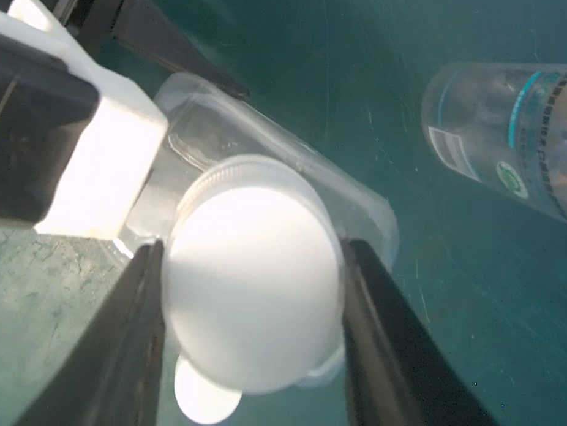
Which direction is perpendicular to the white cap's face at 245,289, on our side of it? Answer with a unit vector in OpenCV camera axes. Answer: [0.11, 0.39, -0.92]
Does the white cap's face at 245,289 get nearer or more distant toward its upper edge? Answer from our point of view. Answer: Nearer
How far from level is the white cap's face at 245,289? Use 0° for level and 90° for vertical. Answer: 7°
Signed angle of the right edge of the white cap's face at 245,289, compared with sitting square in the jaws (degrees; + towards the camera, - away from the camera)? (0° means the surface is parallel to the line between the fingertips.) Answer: 0
